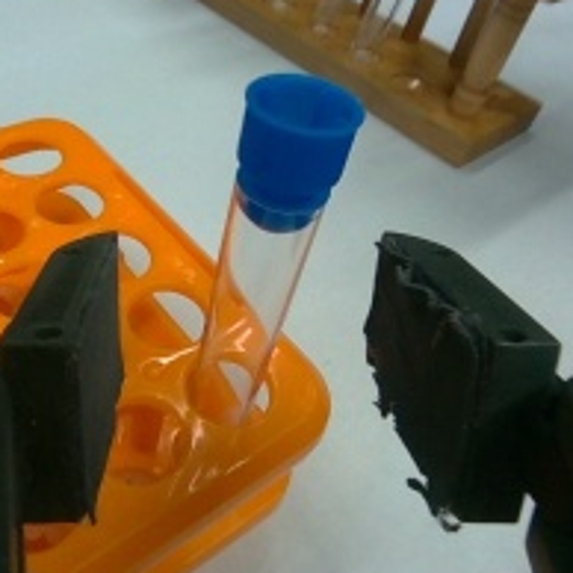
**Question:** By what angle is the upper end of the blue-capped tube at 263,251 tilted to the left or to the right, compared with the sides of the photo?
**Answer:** 16 degrees right

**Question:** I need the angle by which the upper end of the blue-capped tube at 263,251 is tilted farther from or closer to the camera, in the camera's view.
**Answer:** 46 degrees closer

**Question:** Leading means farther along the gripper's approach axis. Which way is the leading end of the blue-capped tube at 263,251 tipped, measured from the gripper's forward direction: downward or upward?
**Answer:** down

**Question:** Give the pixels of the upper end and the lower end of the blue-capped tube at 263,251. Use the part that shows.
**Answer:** 312,77 and 215,420

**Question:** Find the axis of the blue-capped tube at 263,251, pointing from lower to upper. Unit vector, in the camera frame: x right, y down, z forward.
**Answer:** (0.22, -0.67, -0.70)

